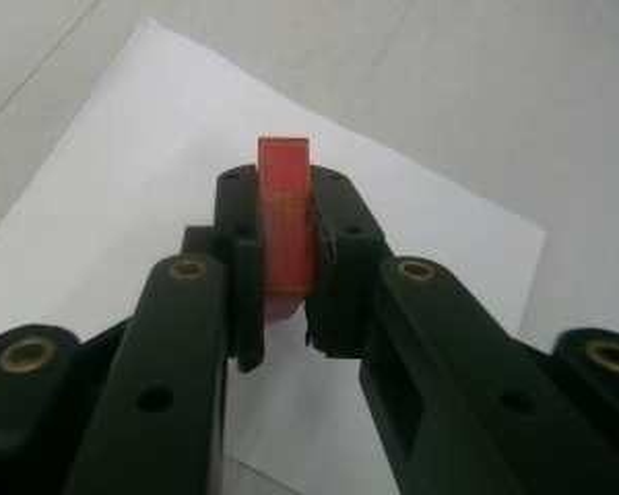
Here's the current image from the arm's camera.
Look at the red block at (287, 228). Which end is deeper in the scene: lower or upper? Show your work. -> Ends: lower (290, 318); upper (283, 136)
Axis, upper to lower (right, down, forward): x=0.05, y=0.98, z=-0.20
Result: Upper
